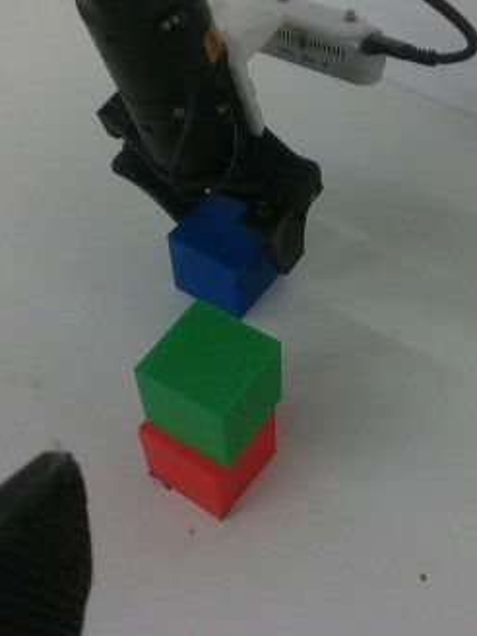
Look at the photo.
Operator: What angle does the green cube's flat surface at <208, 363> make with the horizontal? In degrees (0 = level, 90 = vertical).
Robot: 4°
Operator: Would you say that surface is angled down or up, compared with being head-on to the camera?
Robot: up
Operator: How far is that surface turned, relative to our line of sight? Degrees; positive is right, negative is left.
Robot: -3
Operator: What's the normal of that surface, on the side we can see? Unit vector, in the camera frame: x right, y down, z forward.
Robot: (-0.02, -0.57, -0.82)
